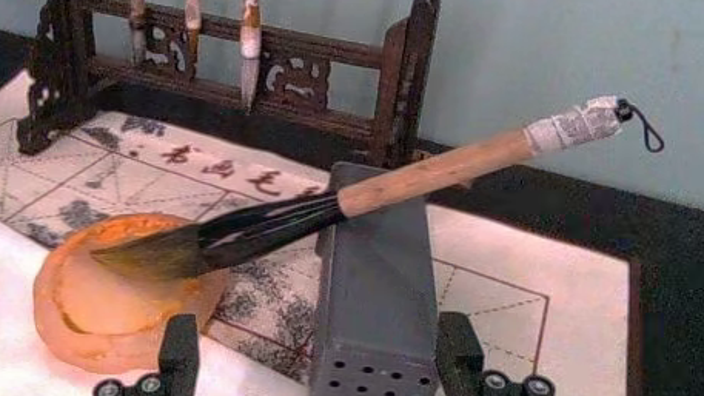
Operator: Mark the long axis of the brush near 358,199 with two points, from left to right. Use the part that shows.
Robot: 100,284 and 633,107
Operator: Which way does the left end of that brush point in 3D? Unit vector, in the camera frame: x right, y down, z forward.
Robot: (-0.88, 0.30, 0.38)
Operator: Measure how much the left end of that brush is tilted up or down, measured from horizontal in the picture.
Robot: Down by 18 deg.
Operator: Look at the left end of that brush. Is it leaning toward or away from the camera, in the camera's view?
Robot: Away.
